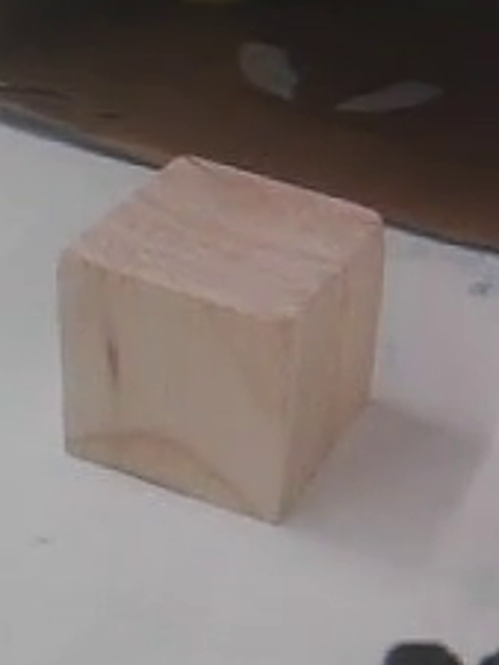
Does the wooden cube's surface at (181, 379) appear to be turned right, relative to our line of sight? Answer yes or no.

No.

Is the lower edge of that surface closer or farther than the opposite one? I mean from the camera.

Farther.

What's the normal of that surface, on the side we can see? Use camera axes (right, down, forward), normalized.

(-0.44, 0.48, -0.76)

